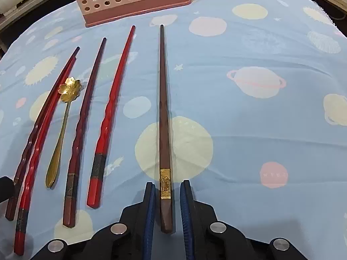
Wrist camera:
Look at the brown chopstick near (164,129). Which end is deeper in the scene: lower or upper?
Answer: upper
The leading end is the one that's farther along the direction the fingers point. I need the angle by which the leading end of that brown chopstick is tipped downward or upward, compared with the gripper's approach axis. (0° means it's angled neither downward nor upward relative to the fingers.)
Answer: up by 42 deg
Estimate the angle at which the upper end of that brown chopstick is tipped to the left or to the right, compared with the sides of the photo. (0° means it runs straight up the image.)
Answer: left by 1 deg
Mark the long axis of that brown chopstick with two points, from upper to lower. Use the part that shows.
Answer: (161,25) and (167,233)
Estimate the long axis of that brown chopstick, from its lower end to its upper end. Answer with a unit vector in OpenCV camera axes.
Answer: [-0.05, -0.81, 0.59]
